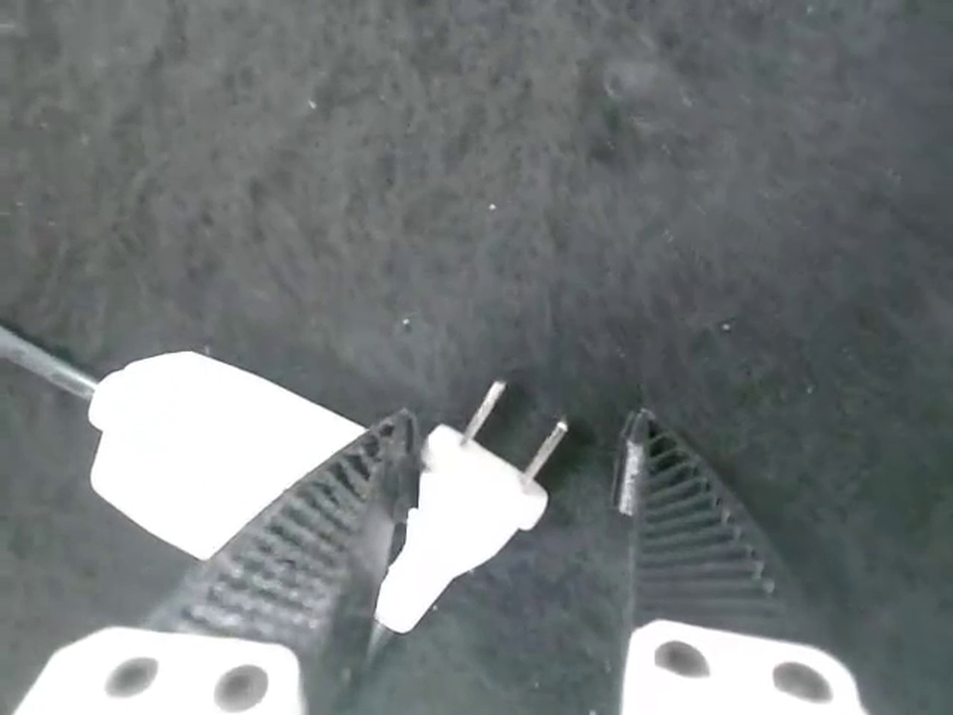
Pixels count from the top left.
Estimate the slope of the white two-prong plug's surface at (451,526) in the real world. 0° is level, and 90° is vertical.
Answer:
6°
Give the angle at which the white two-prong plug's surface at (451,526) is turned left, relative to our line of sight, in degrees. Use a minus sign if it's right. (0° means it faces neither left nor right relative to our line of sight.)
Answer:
14
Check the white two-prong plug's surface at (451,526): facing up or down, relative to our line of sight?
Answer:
down
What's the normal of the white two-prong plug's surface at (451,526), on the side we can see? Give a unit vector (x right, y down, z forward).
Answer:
[-0.18, 0.28, -0.94]
